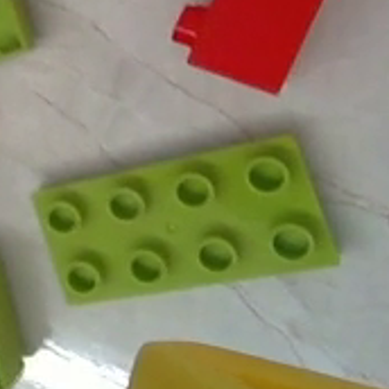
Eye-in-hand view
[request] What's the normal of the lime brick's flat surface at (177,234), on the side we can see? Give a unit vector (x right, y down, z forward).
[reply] (-0.11, 0.17, -0.98)
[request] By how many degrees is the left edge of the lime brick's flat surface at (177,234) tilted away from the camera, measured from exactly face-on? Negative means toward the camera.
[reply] 8
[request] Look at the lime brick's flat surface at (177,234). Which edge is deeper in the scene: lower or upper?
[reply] The lower edge.
